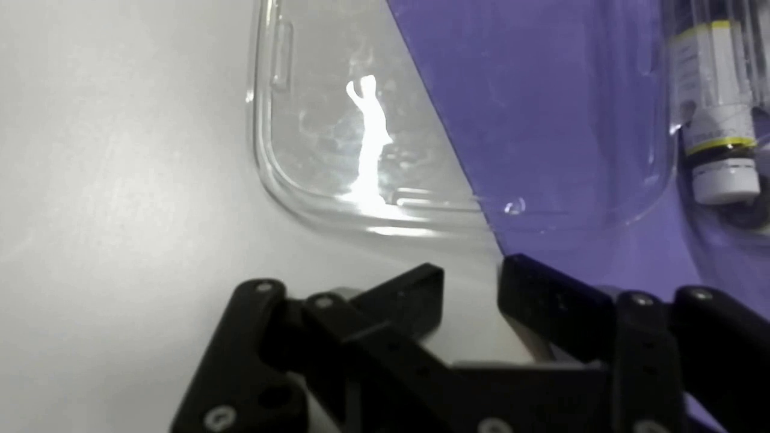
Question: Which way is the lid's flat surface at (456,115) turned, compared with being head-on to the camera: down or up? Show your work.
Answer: Normal (right, down, forward): (0.25, -0.21, -0.94)
Result: Up.

